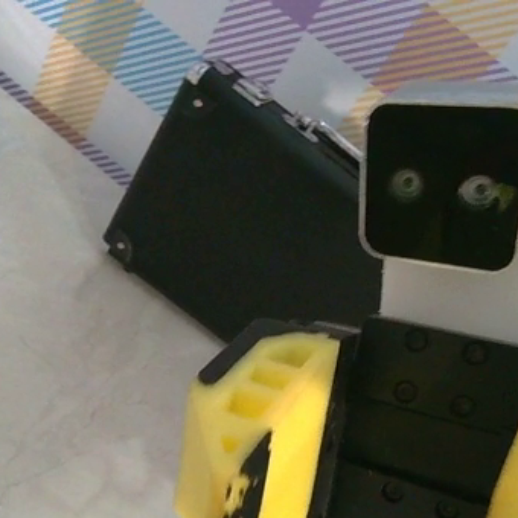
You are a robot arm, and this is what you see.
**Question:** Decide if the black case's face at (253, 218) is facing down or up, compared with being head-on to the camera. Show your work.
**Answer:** Normal (right, down, forward): x=-0.32, y=0.35, z=-0.88
Result: Down

